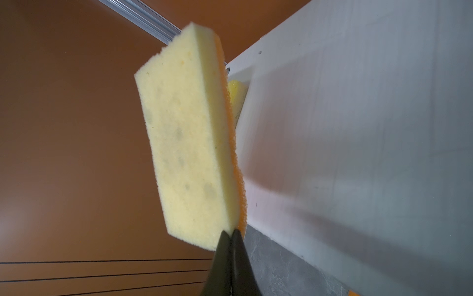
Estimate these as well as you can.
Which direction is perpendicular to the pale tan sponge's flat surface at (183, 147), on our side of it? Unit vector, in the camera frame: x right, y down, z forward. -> [-0.63, 0.20, -0.75]
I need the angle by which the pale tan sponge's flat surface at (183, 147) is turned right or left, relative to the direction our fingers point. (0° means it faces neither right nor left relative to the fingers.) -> 42° left
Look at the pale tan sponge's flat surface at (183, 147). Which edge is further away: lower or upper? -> The lower edge
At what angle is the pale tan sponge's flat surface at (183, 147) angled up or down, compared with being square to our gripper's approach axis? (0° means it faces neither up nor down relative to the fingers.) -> 13° up
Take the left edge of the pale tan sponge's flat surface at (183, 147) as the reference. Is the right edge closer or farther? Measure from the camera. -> Closer
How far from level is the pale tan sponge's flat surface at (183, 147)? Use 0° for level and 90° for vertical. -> 32°
